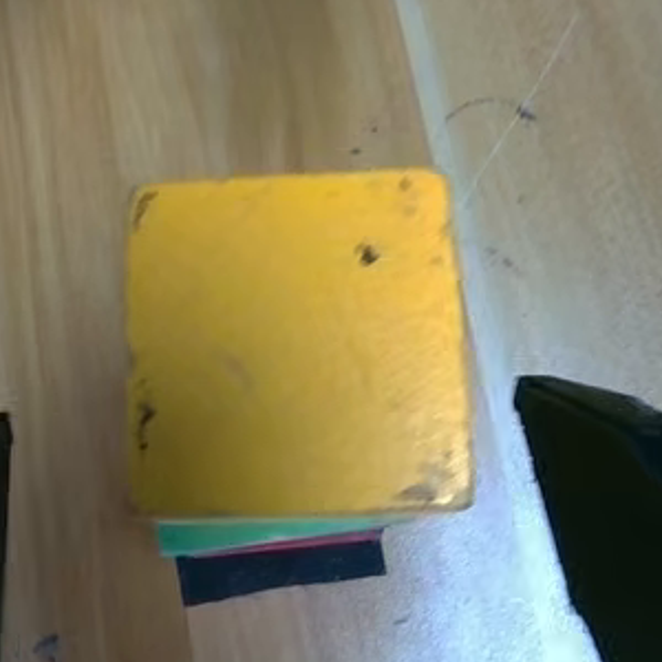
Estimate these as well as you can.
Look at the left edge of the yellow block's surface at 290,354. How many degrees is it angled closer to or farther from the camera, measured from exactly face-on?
2 degrees closer
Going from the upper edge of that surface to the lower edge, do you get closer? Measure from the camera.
Yep
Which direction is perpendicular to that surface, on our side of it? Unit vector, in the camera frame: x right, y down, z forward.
(0.07, -0.22, -0.97)
